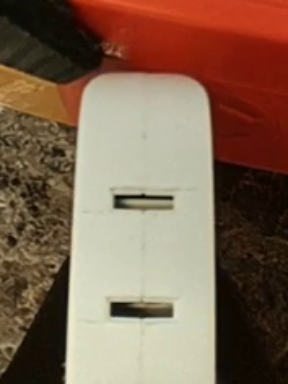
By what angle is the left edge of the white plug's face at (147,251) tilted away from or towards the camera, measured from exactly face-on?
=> 1° towards
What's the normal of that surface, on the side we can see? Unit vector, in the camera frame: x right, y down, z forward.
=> (0.01, -0.21, -0.98)
